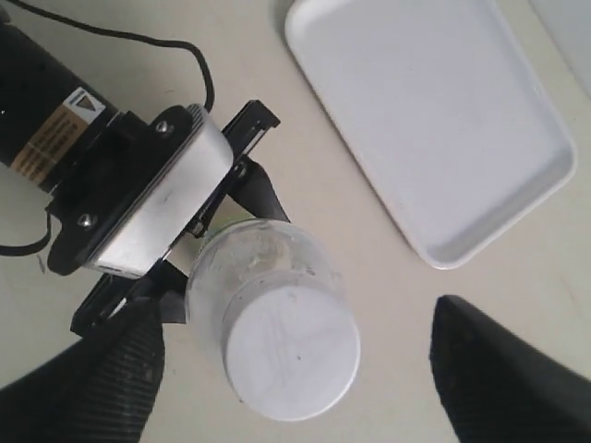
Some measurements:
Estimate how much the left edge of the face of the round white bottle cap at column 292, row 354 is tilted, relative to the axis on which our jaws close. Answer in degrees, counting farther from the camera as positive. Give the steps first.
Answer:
Normal (right, down, forward): [0.14, -0.11, -0.98]
Line between the fingertips: [1.00, 0.02, 0.02]
Result: -7
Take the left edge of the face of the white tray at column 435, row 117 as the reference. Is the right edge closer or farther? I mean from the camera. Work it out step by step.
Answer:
Normal (right, down, forward): [0.25, -0.05, -0.97]
Result: Farther
